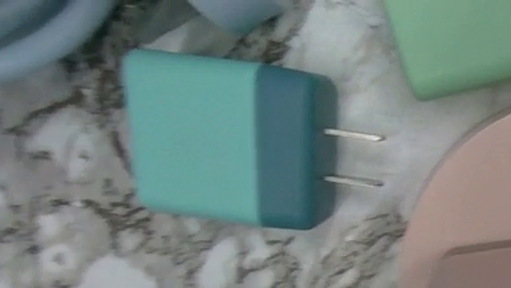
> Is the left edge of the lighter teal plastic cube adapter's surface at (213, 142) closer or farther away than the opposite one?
Farther away
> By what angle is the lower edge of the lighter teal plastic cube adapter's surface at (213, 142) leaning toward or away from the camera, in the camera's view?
Away by 5 degrees
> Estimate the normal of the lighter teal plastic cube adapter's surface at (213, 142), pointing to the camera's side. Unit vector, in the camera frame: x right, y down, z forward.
x=-0.39, y=0.07, z=-0.92
